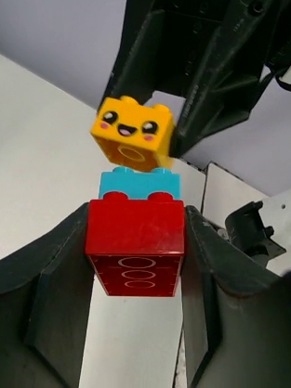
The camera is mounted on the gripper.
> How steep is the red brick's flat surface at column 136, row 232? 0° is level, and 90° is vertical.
37°
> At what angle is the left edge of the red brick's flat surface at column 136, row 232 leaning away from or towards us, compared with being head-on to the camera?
away by 4°
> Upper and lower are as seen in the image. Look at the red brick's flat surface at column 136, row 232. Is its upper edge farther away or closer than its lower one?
farther away
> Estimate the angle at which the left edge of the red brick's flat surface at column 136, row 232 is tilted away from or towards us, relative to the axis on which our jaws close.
away by 2°
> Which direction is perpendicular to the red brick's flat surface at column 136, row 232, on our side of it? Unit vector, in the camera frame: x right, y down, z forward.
x=-0.04, y=-0.34, z=-0.94
